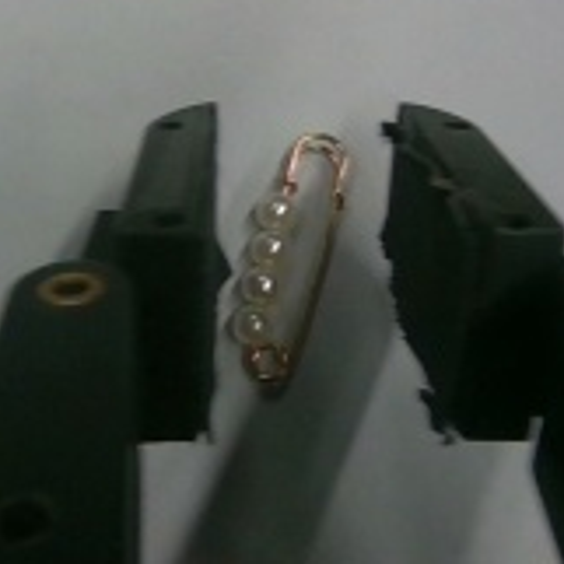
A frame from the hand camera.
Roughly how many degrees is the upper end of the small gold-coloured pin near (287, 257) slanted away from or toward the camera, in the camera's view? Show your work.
Ends: upper (322, 133); lower (251, 386)
Axis, lower to upper (right, down, forward): (0.27, -0.93, 0.26)
Result: Away by 17 deg.
